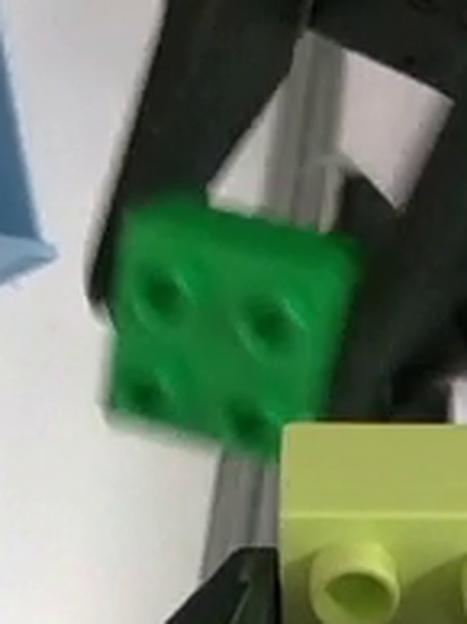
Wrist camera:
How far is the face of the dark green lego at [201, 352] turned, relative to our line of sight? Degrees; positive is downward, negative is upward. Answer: 15
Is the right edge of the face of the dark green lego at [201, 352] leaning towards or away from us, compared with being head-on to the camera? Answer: Towards us.
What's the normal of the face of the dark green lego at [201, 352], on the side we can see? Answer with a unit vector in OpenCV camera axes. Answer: x=-0.20, y=0.22, z=-0.96
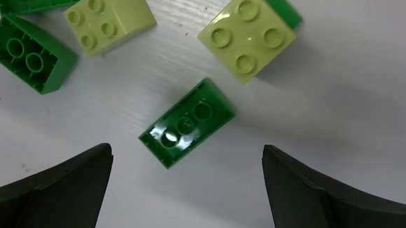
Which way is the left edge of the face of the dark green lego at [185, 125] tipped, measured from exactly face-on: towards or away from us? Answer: Away from us.
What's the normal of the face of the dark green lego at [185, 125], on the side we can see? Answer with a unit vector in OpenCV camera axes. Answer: x=-0.20, y=0.22, z=-0.96
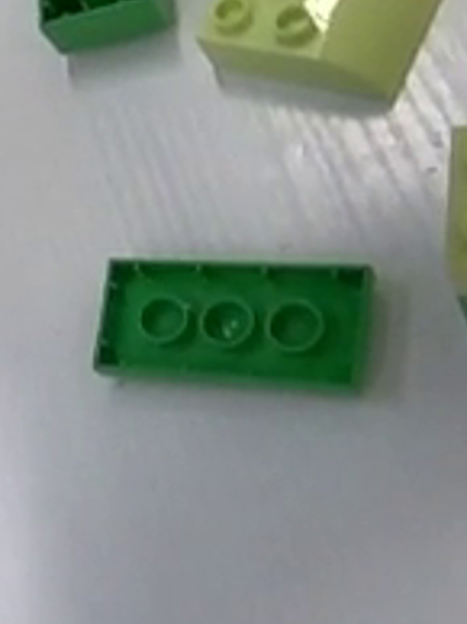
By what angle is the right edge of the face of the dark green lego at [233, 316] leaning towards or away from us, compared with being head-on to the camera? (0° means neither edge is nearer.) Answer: 15° towards us.
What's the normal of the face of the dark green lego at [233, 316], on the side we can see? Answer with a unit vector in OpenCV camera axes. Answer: x=-0.24, y=-0.31, z=-0.92
